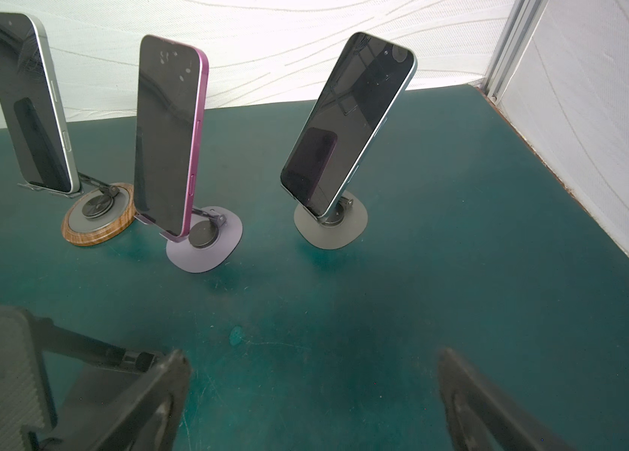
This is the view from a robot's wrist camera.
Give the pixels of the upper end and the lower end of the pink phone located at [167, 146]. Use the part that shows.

[178, 41] and [157, 240]

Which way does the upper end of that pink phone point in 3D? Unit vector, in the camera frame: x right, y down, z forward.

[0.32, -0.87, -0.38]

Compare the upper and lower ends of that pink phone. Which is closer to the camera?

Upper

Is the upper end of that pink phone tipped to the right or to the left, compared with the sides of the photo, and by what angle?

Right by 6 degrees

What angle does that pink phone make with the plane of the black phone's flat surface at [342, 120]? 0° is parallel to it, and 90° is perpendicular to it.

8 degrees

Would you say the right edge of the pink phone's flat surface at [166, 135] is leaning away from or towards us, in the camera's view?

Towards

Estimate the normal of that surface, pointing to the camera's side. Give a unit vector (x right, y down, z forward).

[-0.41, 0.23, -0.88]

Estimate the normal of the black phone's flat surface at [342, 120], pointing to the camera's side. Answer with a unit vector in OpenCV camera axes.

[-0.56, -0.01, -0.83]

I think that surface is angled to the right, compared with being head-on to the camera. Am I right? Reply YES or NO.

NO

